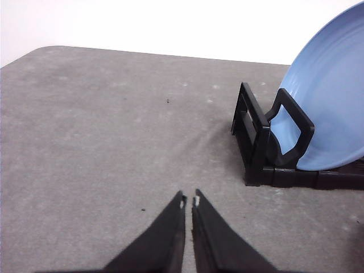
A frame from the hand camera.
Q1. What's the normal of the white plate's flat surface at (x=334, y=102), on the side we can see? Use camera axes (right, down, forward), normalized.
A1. (-0.92, -0.32, -0.23)

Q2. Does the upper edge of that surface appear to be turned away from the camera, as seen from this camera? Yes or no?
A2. yes

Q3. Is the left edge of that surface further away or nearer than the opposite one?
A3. further away

